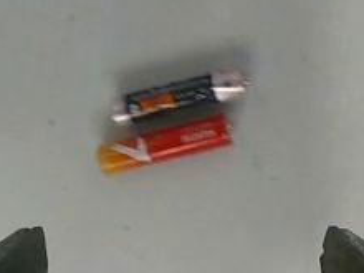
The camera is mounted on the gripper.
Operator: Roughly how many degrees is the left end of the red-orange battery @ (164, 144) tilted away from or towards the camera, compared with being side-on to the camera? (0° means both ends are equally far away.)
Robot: 13 deg away from the camera
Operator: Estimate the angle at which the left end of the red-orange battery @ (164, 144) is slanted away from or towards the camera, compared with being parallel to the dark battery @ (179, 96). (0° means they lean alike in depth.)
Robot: 3 deg away from the camera
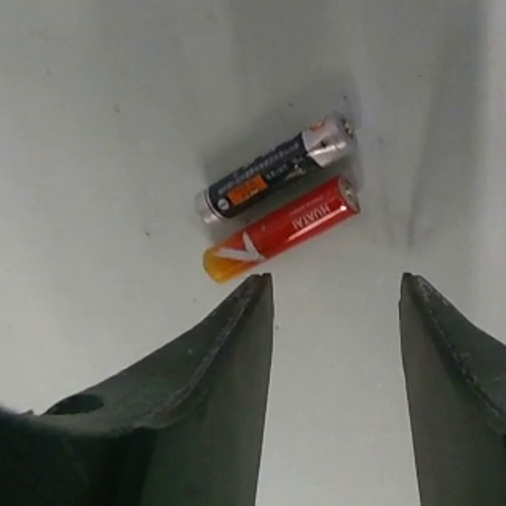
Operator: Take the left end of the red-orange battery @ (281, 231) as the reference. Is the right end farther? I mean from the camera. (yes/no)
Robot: no
